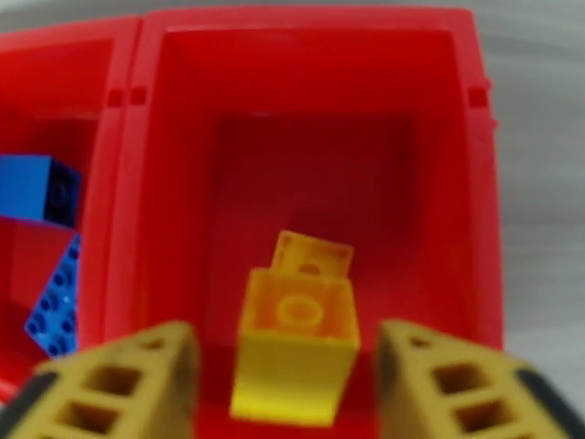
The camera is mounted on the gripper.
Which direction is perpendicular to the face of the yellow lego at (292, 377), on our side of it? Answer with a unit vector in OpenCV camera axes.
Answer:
x=-0.05, y=0.35, z=-0.94
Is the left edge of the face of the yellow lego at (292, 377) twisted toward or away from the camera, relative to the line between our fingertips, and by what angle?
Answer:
Away from the camera by 3 degrees.
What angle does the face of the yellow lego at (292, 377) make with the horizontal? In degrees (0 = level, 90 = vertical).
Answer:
29 degrees.
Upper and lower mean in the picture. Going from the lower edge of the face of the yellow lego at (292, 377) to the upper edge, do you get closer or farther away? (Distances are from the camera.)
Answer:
Closer.
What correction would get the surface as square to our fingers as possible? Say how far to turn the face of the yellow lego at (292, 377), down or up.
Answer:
Turn it down by 19 degrees.
